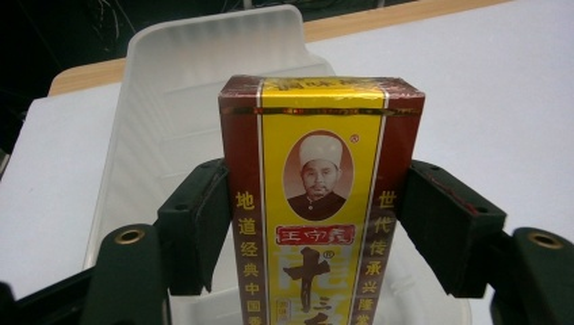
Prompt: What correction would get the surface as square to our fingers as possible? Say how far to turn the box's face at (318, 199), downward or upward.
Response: turn it 5 deg up

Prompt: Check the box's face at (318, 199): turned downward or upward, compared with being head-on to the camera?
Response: down

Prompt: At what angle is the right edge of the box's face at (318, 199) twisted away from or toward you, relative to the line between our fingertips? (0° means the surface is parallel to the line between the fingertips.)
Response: 1 deg away

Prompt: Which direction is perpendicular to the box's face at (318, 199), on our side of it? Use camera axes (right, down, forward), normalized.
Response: [0.02, 0.37, -0.93]

